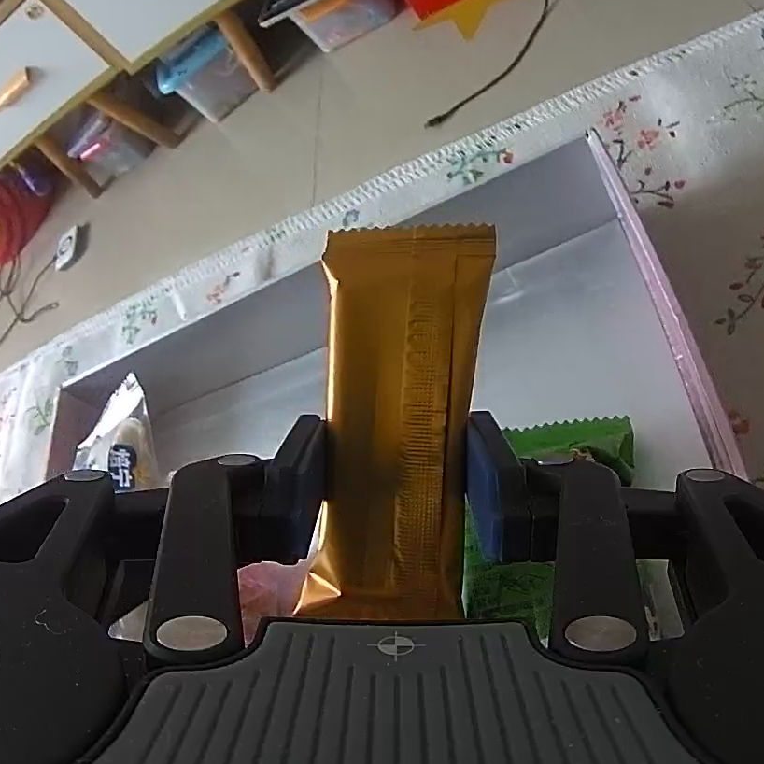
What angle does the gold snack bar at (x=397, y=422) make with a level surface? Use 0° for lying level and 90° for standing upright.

29°

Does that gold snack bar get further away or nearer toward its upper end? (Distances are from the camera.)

nearer

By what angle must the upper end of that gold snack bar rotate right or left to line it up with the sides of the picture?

turn it left by 2°

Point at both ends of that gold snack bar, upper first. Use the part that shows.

(x=404, y=219) and (x=390, y=624)

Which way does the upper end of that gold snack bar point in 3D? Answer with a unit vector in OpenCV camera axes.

[0.03, -0.99, -0.16]

